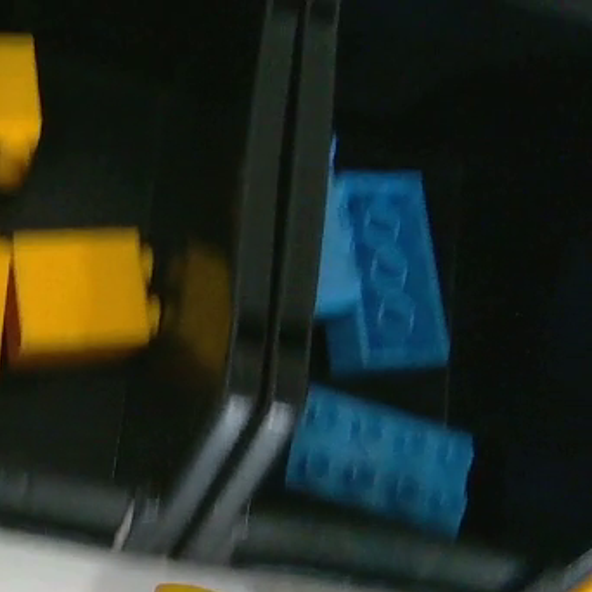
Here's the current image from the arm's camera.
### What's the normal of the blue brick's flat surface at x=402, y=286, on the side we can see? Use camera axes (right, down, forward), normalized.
[0.42, -0.31, -0.85]

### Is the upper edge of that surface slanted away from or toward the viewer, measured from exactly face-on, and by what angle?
Away by 21°.

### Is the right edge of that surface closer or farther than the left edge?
Farther.

